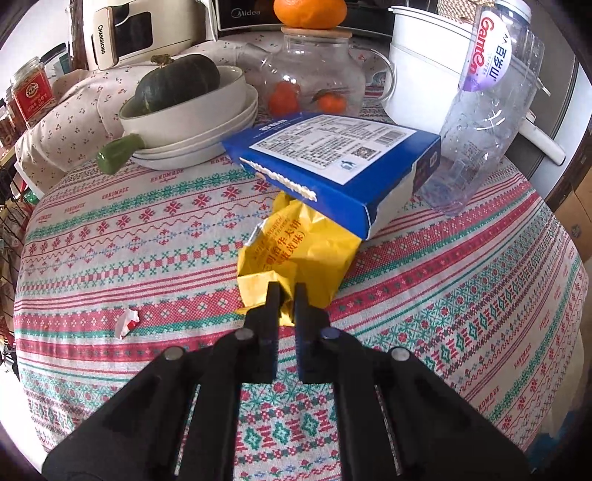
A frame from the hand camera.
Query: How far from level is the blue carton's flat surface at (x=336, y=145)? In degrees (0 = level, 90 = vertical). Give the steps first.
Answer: Normal (right, down, forward): (-0.24, -0.66, -0.72)
Up: (0.05, -0.53, -0.85)
Result: 20°
